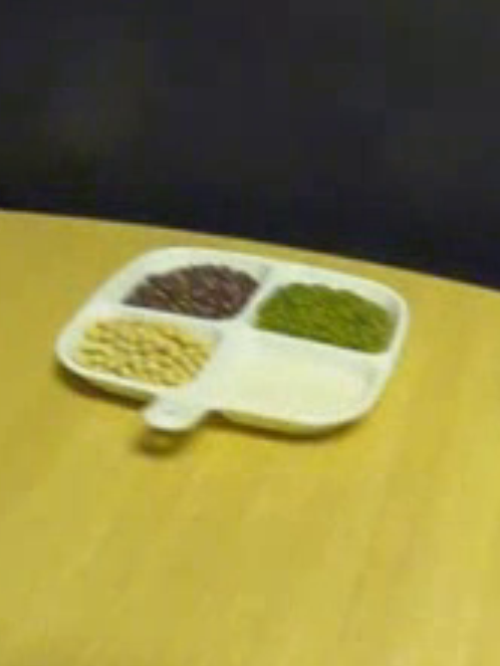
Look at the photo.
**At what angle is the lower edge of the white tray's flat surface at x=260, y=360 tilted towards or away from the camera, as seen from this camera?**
Towards by 56 degrees.

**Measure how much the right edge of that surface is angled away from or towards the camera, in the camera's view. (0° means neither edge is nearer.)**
Away by 6 degrees.

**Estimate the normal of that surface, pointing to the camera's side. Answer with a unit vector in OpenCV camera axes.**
x=0.05, y=-0.85, z=-0.53

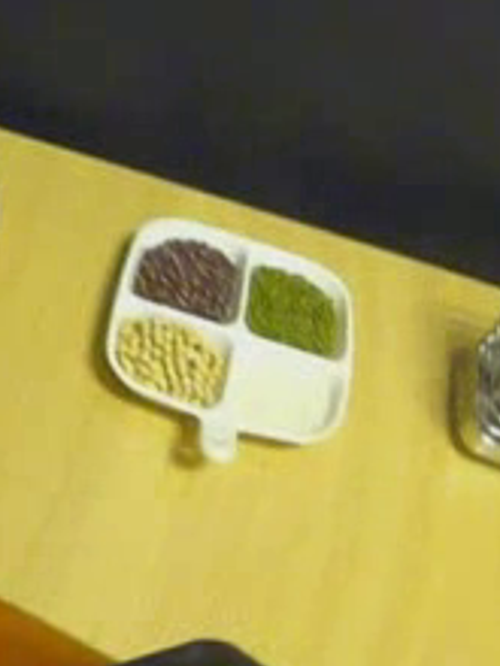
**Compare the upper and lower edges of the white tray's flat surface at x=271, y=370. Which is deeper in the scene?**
Upper.

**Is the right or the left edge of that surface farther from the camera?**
Right.

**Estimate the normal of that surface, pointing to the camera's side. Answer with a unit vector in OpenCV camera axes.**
x=0.42, y=-0.59, z=-0.69

